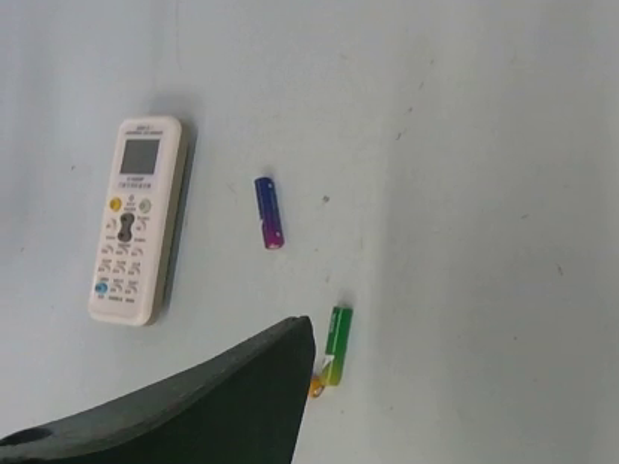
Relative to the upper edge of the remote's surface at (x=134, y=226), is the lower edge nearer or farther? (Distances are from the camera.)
Nearer.
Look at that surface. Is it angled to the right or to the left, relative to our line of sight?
Left.
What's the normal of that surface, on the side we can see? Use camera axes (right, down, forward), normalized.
x=-0.56, y=-0.16, z=-0.81
